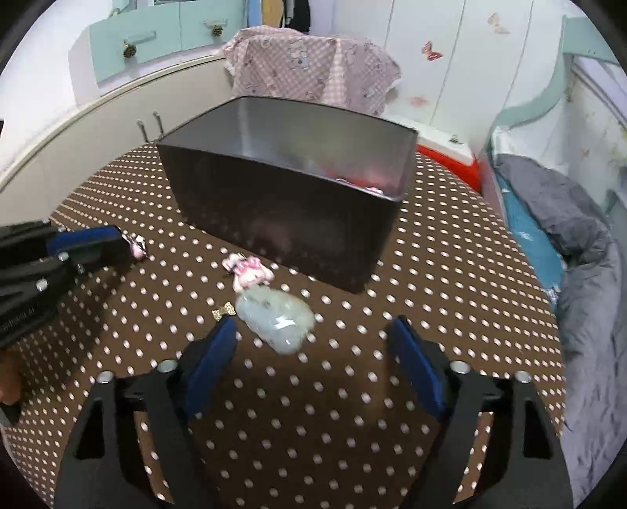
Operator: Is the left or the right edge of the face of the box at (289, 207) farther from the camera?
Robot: left
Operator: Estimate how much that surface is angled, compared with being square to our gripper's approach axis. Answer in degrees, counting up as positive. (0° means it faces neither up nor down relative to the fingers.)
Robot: -35
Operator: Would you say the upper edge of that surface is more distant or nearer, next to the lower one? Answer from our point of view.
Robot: nearer
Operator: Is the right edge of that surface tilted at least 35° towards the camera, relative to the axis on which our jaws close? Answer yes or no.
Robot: no
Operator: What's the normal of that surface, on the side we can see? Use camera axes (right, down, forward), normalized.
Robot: (-0.40, 0.70, -0.59)
